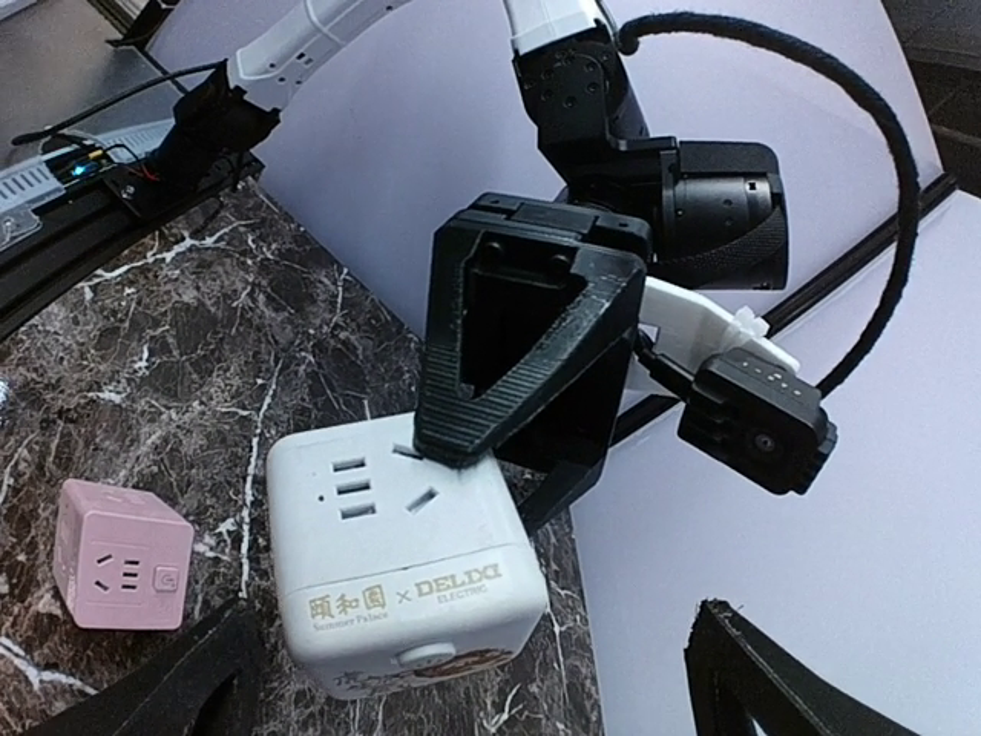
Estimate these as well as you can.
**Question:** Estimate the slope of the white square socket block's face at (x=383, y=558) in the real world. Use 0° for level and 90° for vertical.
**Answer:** 49 deg

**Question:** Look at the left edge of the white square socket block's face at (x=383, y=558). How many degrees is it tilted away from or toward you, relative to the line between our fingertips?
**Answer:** toward me by 2 deg

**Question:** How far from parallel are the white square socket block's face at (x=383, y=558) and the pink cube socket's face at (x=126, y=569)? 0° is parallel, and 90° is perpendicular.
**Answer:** 65 deg

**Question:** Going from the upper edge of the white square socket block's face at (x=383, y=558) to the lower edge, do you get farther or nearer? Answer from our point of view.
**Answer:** nearer

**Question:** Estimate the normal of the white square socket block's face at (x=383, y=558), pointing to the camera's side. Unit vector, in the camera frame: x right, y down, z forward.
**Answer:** [0.04, -0.68, -0.73]

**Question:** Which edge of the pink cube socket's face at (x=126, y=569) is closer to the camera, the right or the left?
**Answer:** the left edge

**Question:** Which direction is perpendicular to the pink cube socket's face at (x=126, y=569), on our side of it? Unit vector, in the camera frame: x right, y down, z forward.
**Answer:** [0.82, 0.06, -0.57]

